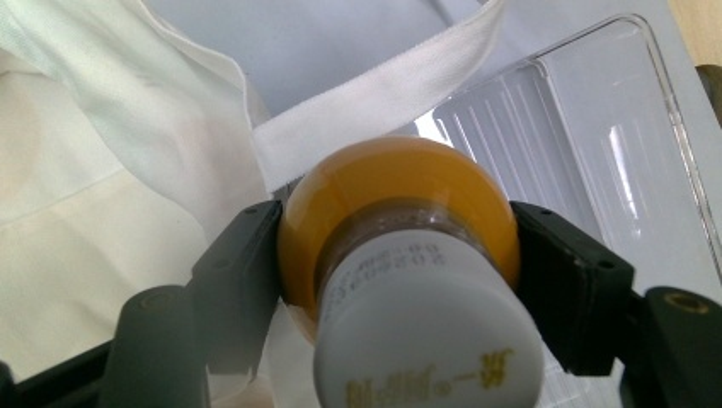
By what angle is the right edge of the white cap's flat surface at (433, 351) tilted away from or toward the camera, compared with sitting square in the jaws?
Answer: Away from the camera by 1°.
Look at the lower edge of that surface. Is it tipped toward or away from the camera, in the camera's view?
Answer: Away from the camera.
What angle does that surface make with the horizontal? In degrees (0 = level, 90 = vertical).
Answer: 4°.
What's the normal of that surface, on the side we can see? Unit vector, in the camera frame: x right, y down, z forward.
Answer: x=0.03, y=0.10, z=-0.99
